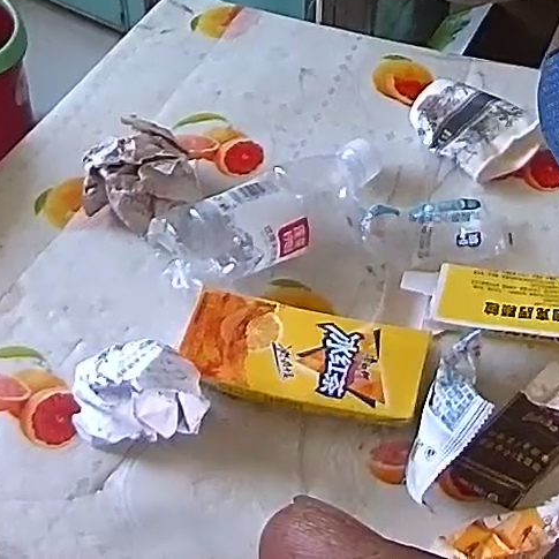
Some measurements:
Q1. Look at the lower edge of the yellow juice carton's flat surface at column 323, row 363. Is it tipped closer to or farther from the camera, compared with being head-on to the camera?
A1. closer

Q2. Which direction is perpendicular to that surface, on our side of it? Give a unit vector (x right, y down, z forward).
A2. (-0.11, -0.32, -0.94)

